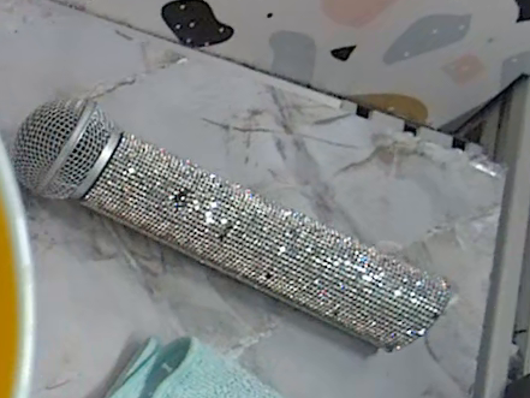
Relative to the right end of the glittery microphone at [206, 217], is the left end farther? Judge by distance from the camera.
No
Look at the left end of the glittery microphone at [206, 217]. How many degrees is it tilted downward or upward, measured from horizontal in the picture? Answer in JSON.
{"direction": "up", "degrees": 26}
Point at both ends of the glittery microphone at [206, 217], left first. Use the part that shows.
[19, 128] and [431, 325]
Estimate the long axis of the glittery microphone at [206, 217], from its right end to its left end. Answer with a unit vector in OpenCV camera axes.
(-0.81, -0.50, -0.30)
